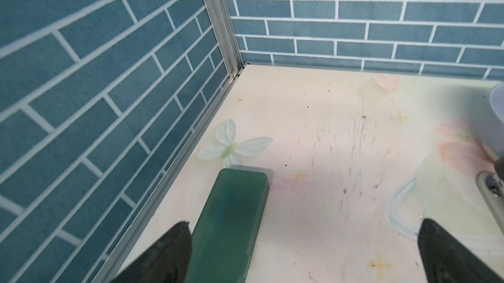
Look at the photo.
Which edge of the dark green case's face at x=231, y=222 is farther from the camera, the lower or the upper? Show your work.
Normal (right, down, forward): x=-0.17, y=-0.58, z=-0.80
Result: Upper.

